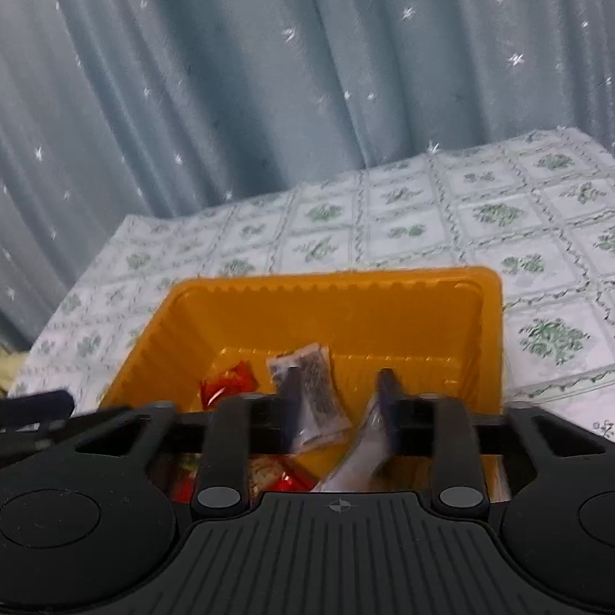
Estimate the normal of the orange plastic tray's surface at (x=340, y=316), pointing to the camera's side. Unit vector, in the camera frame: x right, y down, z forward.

x=-0.38, y=0.56, z=-0.74

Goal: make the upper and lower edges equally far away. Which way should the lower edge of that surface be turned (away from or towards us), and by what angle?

turn it 37 degrees towards us

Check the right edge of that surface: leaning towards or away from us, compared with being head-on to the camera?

towards

